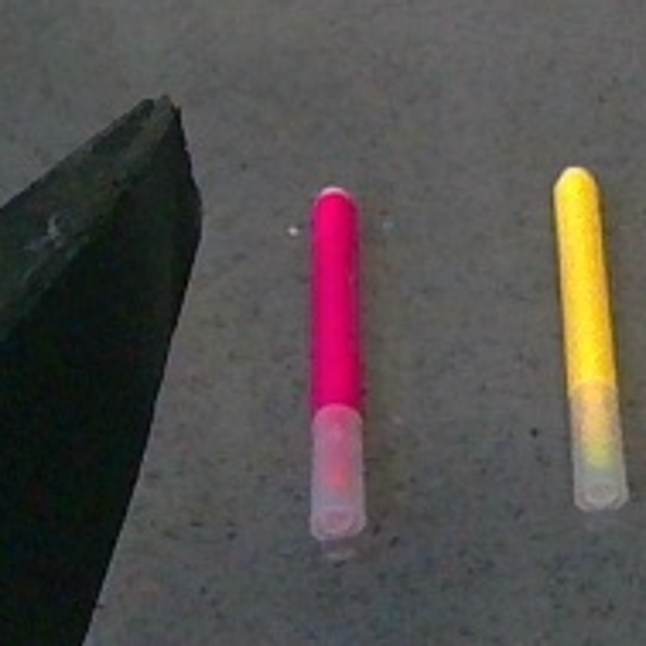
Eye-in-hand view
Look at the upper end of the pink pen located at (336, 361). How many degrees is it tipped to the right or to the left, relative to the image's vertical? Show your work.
Ends: upper (332, 189); lower (340, 547)
Result: To the left by 1°
